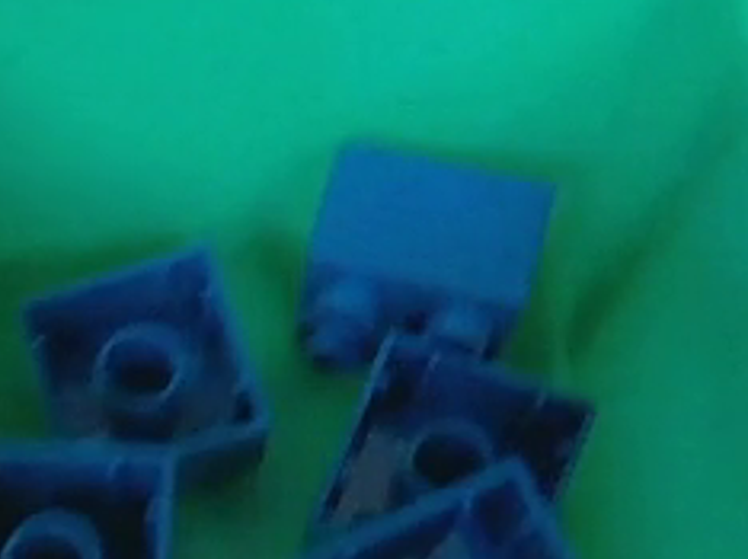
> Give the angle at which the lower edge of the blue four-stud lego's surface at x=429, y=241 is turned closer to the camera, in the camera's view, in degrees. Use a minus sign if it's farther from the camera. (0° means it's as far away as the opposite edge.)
24
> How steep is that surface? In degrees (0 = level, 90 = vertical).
3°
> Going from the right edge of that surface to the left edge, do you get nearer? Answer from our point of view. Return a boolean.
true
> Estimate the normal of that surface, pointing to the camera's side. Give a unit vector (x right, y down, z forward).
[0.13, -0.38, -0.92]
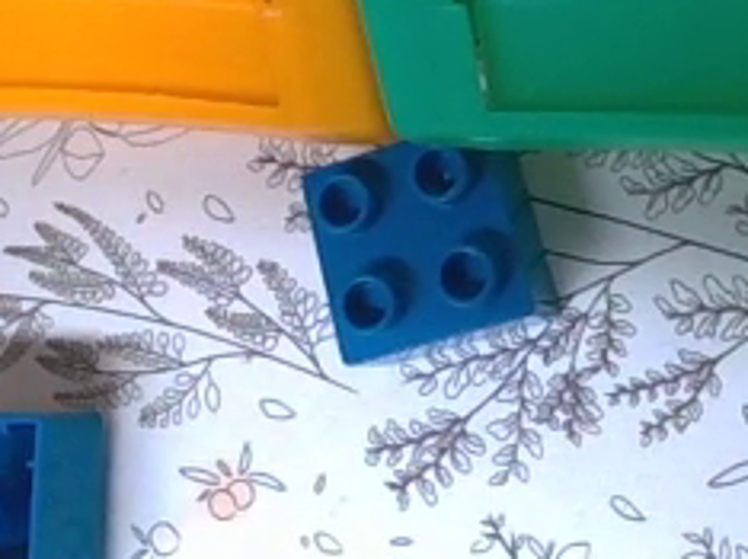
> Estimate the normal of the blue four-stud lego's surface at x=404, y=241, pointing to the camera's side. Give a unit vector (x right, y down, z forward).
[-0.34, -0.04, -0.94]
